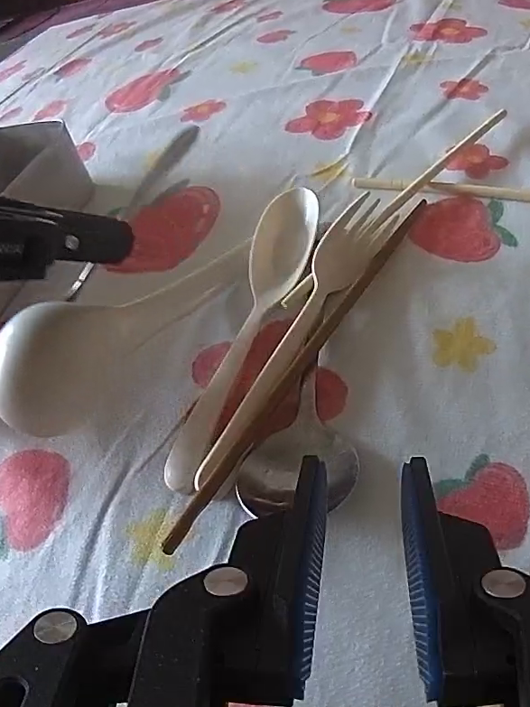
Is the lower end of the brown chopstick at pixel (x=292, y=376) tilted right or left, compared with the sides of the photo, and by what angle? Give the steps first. Ends: lower (x=165, y=553); upper (x=424, y=200)
Result: Left by 36 deg
